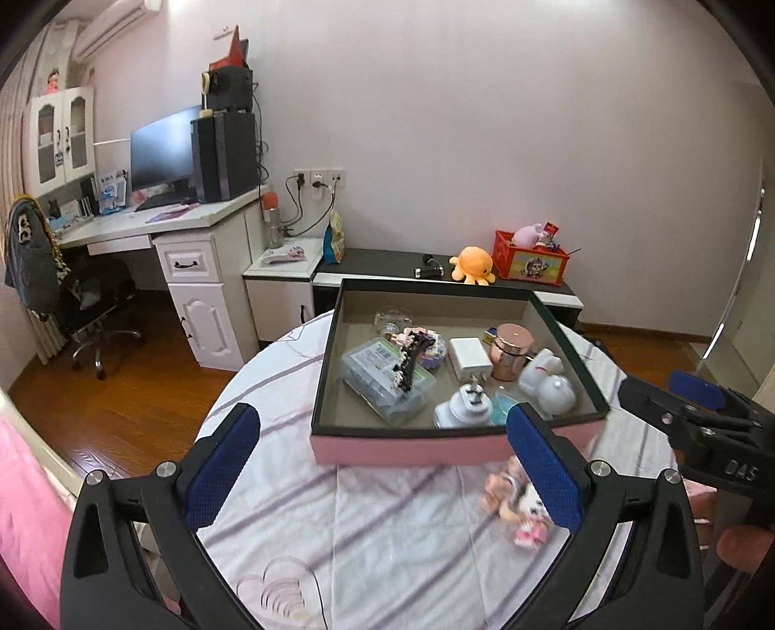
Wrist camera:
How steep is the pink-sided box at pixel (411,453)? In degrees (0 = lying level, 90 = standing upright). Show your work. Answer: Ends: right (512,447); left (310,449)
Axis, left to right (right, down, forward): (1.00, 0.03, 0.04)
Up: (0.06, -0.82, -0.57)
Result: 1 deg
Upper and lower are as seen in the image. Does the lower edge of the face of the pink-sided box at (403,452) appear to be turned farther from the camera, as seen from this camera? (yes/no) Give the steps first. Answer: Normal (right, down, forward): (0.02, 0.54, -0.84)
Result: yes
